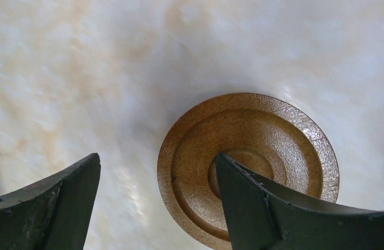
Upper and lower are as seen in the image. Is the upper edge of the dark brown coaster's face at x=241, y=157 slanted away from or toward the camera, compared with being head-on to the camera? toward
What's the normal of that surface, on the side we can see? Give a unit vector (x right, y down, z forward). [-0.15, 0.13, -0.98]
